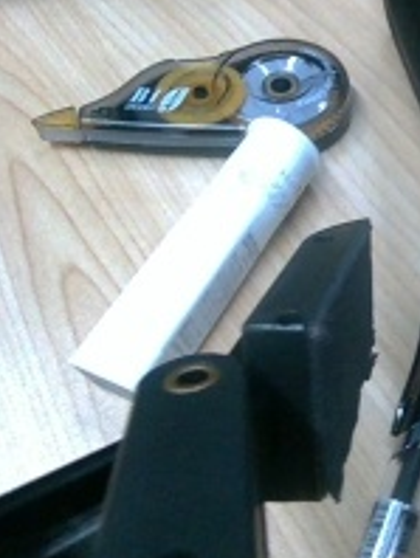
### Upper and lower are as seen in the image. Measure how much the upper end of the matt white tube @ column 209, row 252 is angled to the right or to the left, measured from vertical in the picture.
36° right

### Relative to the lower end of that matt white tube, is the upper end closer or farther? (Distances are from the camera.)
farther

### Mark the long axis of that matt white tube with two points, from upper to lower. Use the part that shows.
column 299, row 130 and column 109, row 388

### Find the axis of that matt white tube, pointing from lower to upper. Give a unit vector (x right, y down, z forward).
(0.53, -0.80, 0.27)

